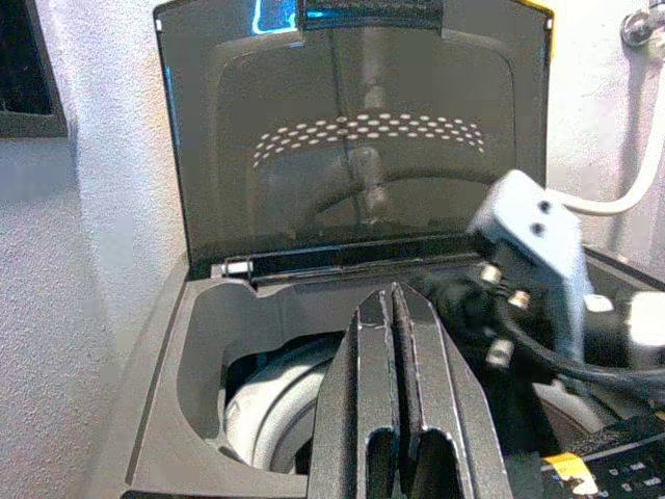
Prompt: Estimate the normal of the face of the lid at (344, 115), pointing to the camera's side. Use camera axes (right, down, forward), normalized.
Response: (0.22, 0.30, -0.93)

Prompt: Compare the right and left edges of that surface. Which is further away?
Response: The right edge

